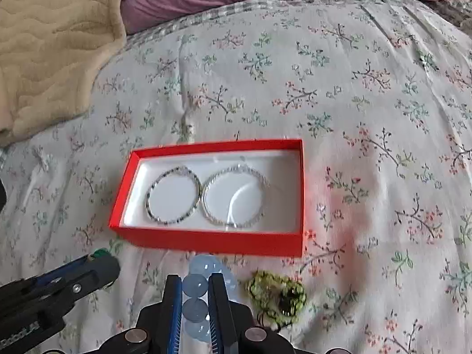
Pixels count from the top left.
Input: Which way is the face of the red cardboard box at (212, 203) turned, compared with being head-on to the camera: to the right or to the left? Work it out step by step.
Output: Normal (right, down, forward): [-0.21, -0.51, -0.83]
Result: Left.
